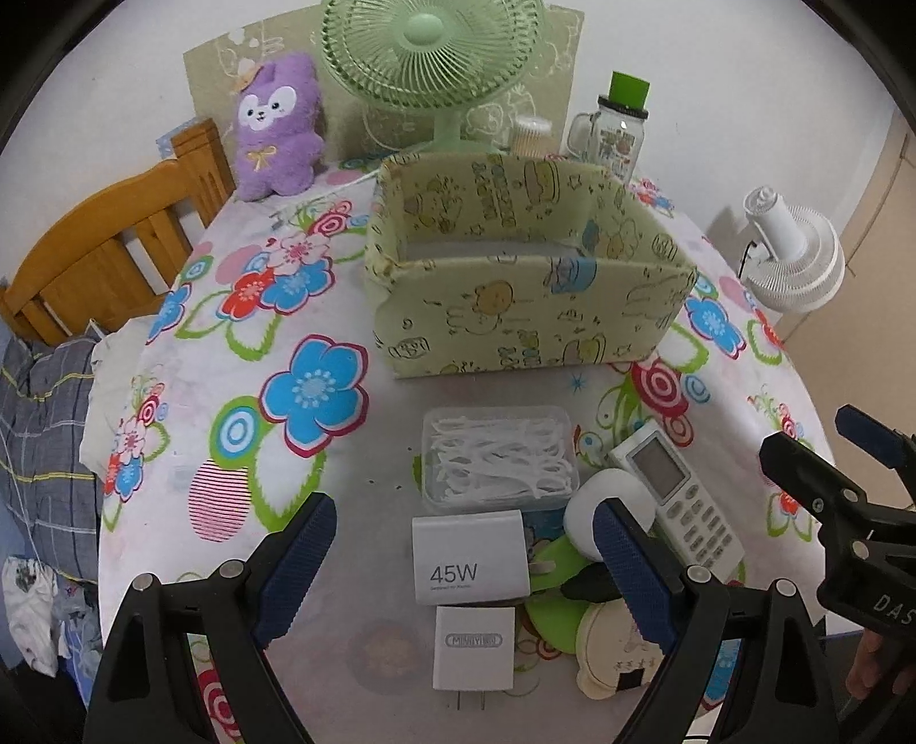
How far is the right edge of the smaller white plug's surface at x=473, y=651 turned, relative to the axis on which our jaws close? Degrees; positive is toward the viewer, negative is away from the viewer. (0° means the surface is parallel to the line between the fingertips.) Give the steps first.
Normal (right, down, forward): x=0.04, y=-0.58, z=-0.82
Line between the fingertips: x=1.00, y=0.01, z=0.00
Result: -2

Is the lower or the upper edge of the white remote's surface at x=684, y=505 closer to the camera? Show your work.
Normal (right, down, forward): x=0.02, y=-0.57, z=-0.82
Result: lower

